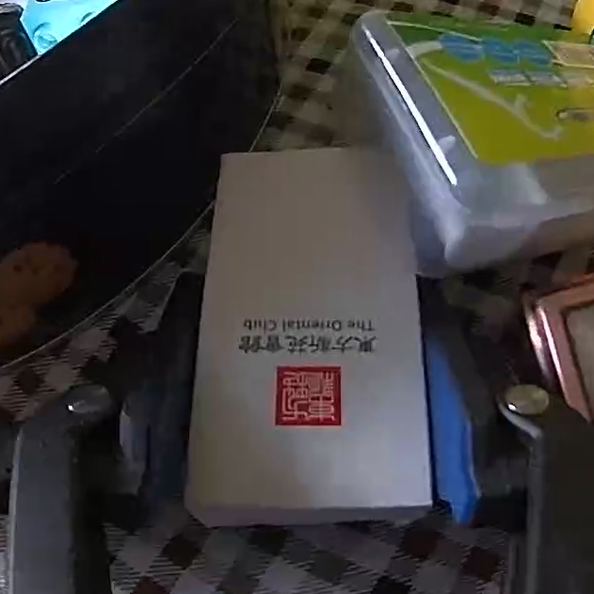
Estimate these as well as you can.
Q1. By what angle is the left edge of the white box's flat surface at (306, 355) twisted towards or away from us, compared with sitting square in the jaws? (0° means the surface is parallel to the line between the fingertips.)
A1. away from us by 4°

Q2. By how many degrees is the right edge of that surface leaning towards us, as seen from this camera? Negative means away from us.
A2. 4

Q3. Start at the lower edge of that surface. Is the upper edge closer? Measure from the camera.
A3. no

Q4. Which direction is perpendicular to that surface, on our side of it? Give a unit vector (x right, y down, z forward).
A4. (-0.08, -0.43, -0.90)

